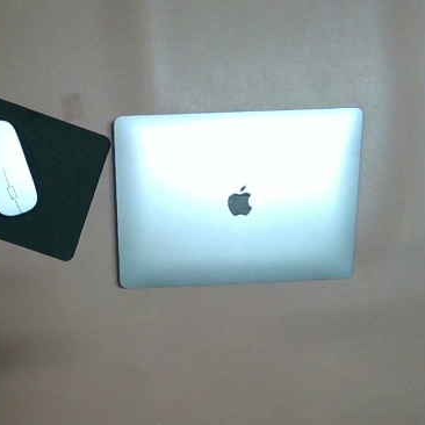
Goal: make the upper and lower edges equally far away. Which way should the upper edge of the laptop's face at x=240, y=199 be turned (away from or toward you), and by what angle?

Turn it away from me by 2 deg.

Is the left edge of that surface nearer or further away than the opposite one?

Nearer.

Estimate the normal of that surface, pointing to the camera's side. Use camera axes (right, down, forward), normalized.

[0.26, 0.05, -0.97]

